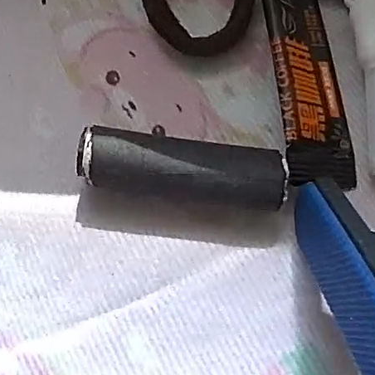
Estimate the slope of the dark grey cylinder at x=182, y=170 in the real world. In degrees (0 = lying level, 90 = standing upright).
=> 3 degrees.
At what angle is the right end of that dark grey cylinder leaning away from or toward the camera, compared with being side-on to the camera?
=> Away by 1 degree.
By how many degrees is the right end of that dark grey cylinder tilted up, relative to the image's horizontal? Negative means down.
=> -7
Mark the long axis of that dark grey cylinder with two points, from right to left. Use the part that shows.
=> x=288, y=182 and x=77, y=155
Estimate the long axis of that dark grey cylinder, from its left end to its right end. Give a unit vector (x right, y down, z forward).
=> (0.99, 0.13, 0.04)
